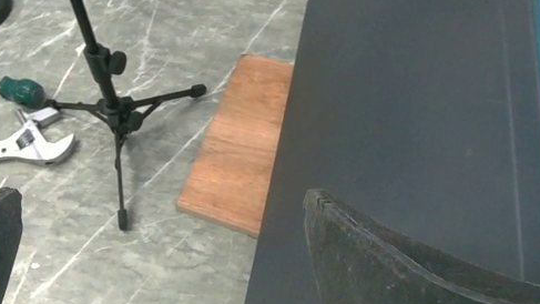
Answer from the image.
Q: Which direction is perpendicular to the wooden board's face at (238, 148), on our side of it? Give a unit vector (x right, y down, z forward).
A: x=0.05, y=-0.50, z=-0.86
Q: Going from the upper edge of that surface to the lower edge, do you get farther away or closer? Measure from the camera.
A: closer
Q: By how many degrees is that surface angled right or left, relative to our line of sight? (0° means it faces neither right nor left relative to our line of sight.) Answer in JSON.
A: {"direction": "none", "degrees": 0}
